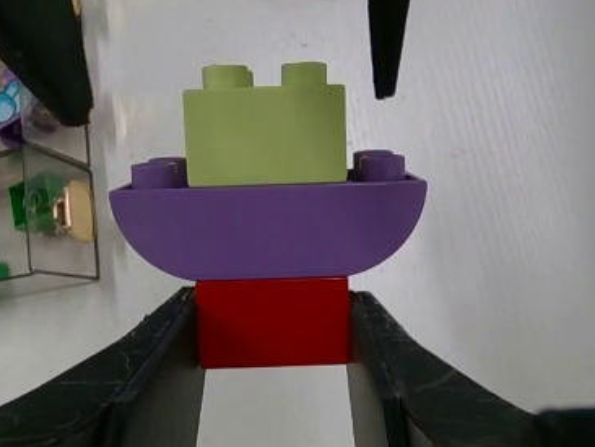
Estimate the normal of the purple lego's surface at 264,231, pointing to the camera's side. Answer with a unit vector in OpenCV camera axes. [0.00, 0.22, -0.98]
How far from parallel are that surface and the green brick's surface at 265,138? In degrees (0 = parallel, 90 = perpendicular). 3 degrees
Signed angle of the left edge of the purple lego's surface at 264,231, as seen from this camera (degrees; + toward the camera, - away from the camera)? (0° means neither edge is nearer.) -3
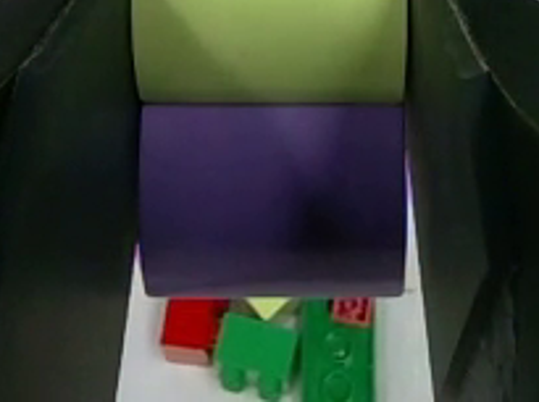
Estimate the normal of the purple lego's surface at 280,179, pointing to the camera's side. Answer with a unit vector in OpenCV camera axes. [-0.02, 0.31, -0.95]
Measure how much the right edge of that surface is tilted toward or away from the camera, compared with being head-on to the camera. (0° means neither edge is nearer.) 0 degrees
